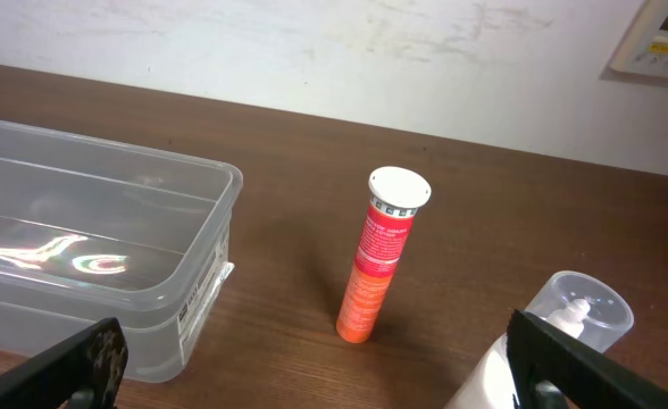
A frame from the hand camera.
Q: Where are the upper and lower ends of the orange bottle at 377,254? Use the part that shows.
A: 404,168 and 349,341
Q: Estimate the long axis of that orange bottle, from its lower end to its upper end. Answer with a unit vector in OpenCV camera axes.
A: [0.16, -0.79, -0.59]
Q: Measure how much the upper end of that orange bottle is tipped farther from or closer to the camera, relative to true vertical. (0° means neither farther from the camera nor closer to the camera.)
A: 0°
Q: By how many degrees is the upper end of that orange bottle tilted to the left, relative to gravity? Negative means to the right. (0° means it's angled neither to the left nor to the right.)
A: 0
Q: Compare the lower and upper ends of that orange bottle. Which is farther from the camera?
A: The lower end
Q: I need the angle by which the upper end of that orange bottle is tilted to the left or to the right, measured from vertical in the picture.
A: To the right by 18°
